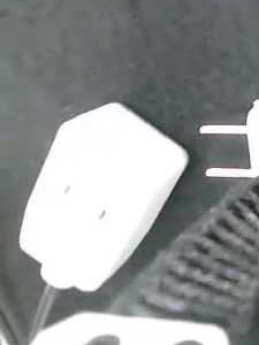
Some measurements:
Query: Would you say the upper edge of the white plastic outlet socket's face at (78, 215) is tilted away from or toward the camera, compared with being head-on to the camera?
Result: Toward
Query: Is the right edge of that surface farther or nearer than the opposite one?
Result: Nearer
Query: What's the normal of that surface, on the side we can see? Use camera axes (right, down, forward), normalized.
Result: [-0.55, 0.35, -0.76]
